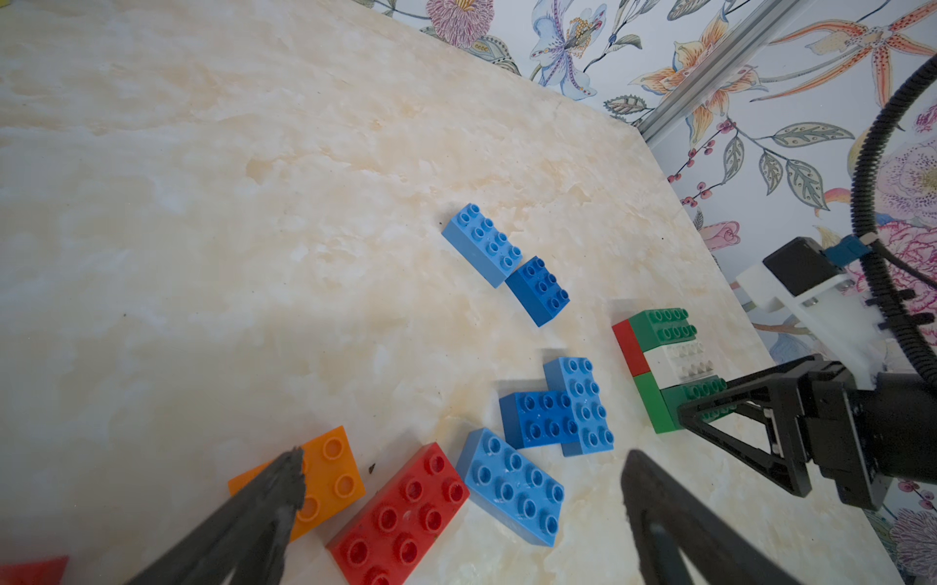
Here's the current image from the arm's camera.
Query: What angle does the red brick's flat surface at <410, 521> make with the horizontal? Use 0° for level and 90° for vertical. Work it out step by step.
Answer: Normal (right, down, forward): (0.48, -0.43, -0.76)
Up: (0.47, -0.45, -0.76)
Result: 2°.
